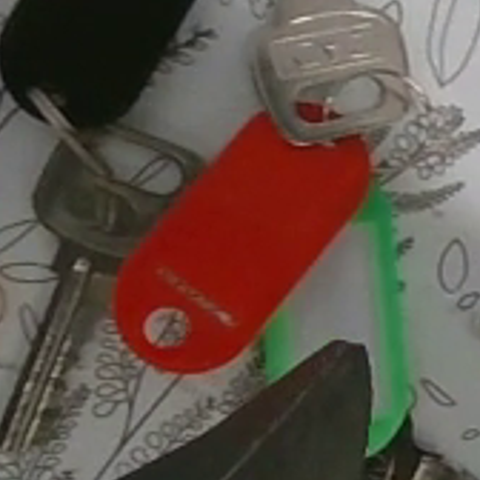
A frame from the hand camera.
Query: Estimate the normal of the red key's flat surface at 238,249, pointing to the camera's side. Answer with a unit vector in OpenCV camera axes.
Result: (0.00, -0.17, -0.98)
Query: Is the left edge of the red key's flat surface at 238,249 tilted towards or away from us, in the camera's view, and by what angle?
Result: 0 degrees
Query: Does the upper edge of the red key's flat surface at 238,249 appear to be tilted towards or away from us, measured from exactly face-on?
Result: away
